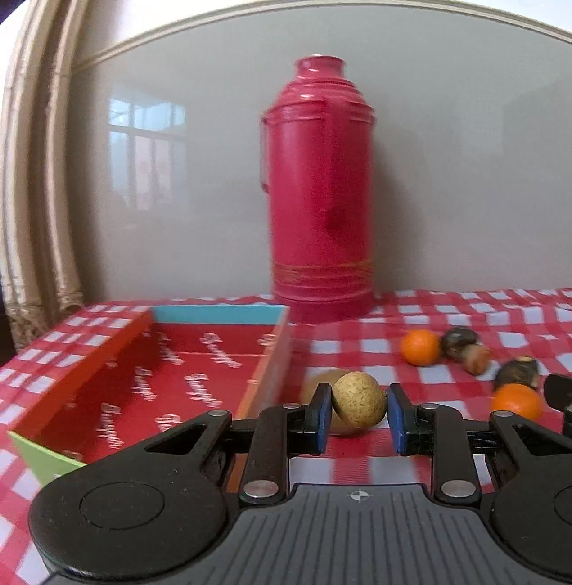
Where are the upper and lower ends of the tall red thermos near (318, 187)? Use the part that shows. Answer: (318, 55) and (322, 322)
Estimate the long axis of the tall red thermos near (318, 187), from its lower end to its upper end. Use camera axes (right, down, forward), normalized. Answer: x=-0.08, y=-0.95, z=-0.31
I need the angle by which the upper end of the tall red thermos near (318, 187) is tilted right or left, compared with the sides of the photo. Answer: 1° left
